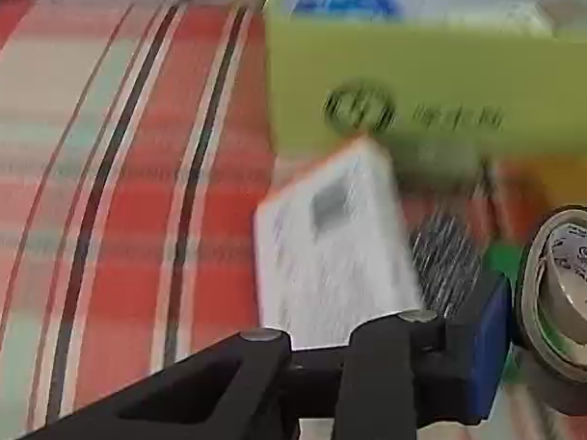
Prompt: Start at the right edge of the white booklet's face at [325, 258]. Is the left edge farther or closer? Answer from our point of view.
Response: farther

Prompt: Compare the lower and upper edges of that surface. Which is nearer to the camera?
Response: the lower edge

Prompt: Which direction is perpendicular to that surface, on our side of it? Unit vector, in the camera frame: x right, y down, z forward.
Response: [-0.70, -0.38, -0.60]

